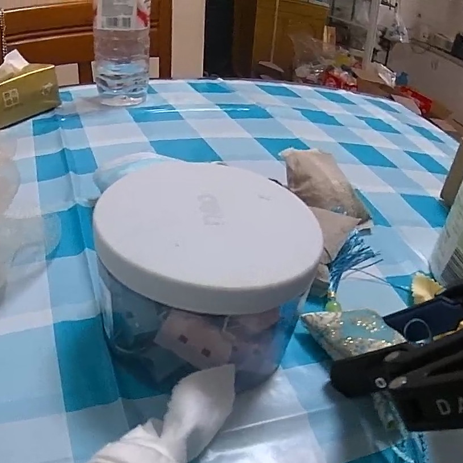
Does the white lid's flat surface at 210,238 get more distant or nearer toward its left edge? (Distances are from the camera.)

Nearer.

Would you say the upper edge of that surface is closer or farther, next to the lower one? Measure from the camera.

Farther.

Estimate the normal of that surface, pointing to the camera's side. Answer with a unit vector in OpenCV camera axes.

[0.16, -0.81, -0.57]

